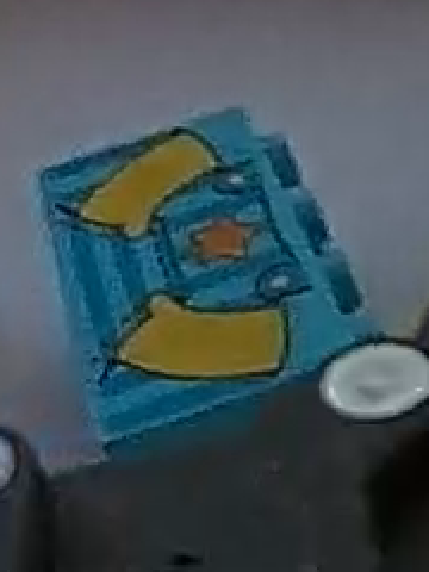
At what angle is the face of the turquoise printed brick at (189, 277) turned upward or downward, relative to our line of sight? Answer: Up by 48 degrees
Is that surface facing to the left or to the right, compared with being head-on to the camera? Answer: Left
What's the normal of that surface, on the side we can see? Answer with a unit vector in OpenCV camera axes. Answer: x=-0.26, y=-0.71, z=-0.66
